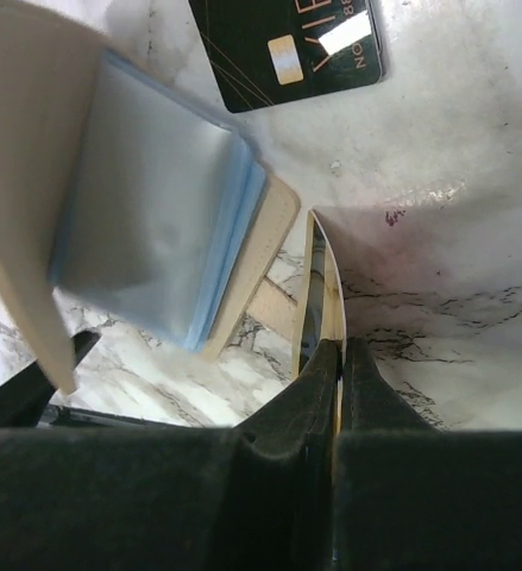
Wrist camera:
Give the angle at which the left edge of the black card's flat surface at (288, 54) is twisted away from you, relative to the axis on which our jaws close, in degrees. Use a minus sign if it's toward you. 29
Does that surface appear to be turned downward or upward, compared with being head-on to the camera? Down.
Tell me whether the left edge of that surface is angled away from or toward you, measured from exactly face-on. Away.
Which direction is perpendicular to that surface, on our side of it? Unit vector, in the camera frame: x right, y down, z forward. [-0.63, 0.50, -0.59]
